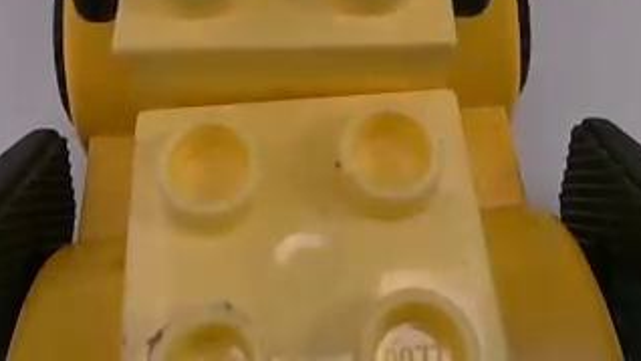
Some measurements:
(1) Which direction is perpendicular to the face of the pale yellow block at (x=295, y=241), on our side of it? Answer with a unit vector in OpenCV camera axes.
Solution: [0.02, -0.35, -0.94]
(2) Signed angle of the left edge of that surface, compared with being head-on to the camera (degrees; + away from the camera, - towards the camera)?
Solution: 0
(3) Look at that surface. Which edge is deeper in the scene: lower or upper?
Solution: upper
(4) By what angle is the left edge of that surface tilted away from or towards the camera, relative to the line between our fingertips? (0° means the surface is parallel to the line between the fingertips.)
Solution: 1° towards
